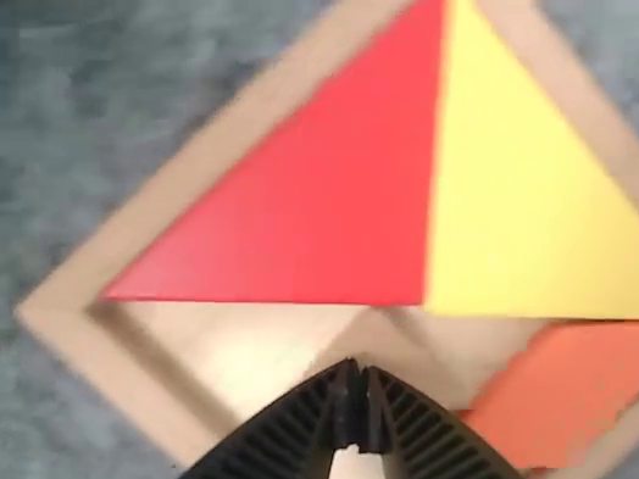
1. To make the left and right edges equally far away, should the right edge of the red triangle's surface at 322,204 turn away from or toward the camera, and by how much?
Turn it 2° away from the camera
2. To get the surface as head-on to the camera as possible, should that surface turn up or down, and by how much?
0°
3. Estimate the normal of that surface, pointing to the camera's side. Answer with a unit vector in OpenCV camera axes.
x=-0.04, y=0.06, z=-1.00
